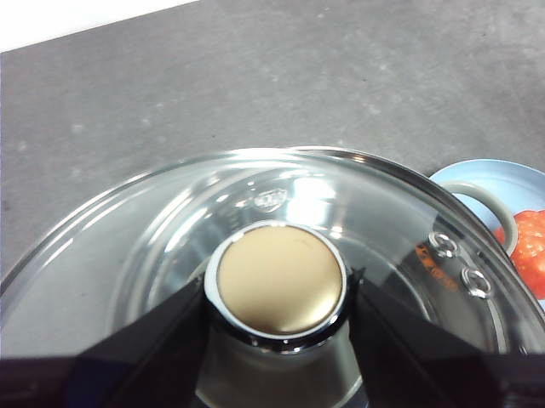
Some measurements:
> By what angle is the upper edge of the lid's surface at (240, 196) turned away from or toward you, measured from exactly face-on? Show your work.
Normal (right, down, forward): [-0.04, -0.42, -0.91]
Result: away from me by 26°
